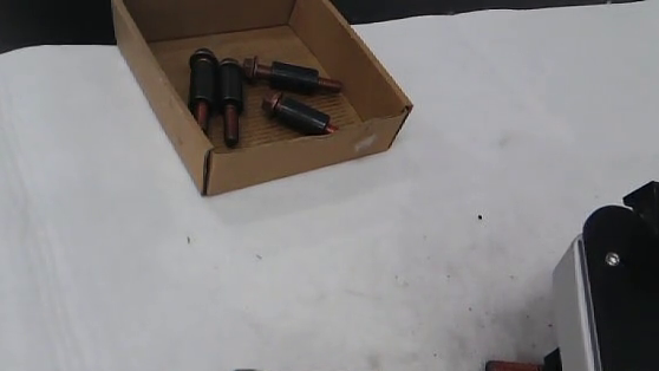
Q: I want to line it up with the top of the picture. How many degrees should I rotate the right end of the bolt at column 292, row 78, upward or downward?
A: Turn it up by 11°.
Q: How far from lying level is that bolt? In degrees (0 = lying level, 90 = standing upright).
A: 0°.
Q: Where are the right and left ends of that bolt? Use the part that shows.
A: column 342, row 87 and column 242, row 68
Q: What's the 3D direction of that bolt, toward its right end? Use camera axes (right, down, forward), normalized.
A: (0.97, 0.15, 0.21)
